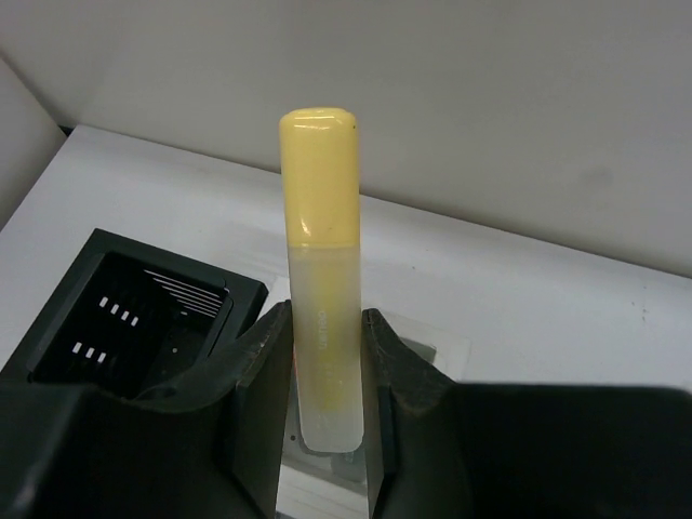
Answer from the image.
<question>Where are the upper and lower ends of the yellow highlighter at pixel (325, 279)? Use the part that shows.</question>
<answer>(319, 109) and (332, 452)</answer>
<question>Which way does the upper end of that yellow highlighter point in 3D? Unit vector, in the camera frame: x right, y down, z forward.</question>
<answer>x=-0.02, y=-0.96, z=-0.28</answer>
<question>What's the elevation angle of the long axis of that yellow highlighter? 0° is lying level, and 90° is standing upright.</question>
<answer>41°</answer>
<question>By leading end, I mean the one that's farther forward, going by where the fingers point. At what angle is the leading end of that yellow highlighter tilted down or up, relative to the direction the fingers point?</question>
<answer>up by 57°</answer>
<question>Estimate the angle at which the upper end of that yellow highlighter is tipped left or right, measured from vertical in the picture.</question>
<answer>left by 2°</answer>
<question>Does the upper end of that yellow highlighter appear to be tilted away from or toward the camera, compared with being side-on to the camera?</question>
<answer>toward</answer>
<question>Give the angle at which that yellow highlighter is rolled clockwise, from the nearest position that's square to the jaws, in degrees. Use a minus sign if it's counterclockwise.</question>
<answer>-2</answer>
